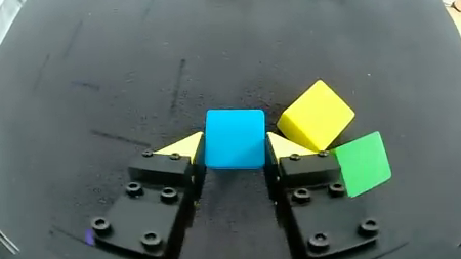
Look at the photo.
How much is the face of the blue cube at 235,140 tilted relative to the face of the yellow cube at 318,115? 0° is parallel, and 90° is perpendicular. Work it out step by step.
Normal (right, down, forward): (-0.05, -0.19, -0.98)
Other normal: (-0.08, -0.23, -0.97)
Result: 3 deg
